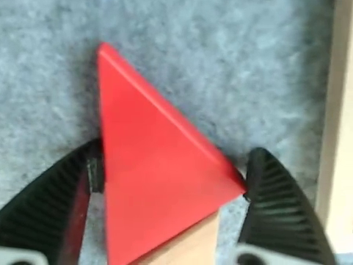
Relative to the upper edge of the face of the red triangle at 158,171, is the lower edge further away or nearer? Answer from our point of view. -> Further away.
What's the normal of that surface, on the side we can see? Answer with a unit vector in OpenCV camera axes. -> [0.04, 0.54, -0.84]
